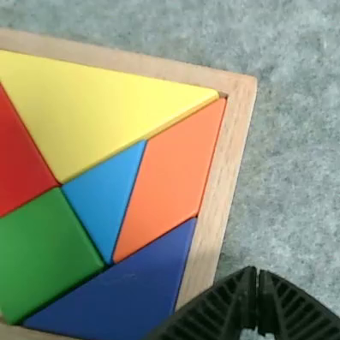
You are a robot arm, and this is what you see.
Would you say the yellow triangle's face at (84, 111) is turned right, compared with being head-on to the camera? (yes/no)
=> No
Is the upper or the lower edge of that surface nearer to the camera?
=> The lower edge
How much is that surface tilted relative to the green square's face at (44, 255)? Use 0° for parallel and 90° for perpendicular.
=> 2 degrees
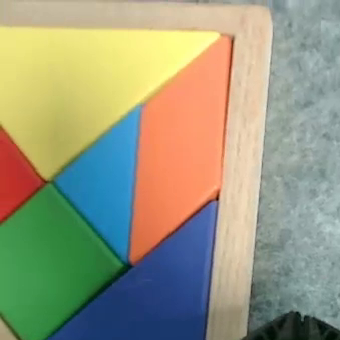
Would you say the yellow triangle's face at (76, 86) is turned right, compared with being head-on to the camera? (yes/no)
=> No
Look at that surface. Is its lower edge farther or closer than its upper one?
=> Closer
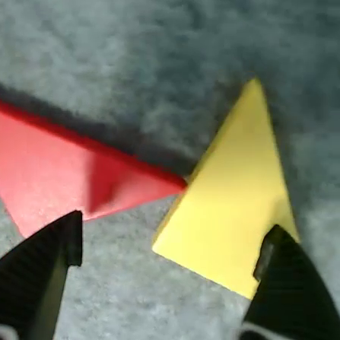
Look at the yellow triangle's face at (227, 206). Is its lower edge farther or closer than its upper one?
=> Farther
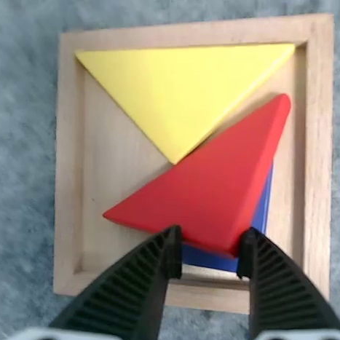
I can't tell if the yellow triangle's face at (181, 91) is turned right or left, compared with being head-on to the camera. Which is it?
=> Left
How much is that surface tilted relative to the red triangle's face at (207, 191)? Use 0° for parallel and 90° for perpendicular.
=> 28 degrees
